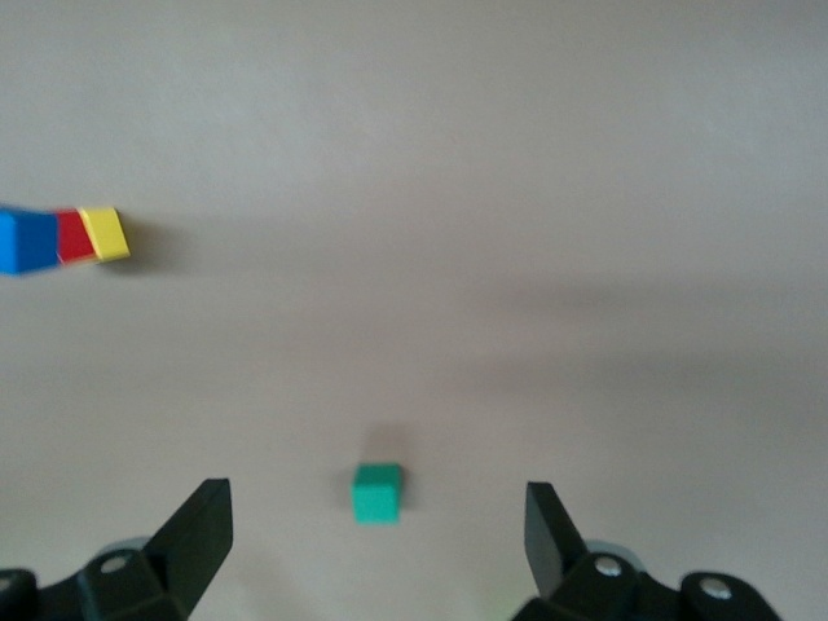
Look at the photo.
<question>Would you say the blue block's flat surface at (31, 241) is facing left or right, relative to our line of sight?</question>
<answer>right</answer>
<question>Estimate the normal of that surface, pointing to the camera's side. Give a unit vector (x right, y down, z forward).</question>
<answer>[1.00, 0.02, 0.04]</answer>
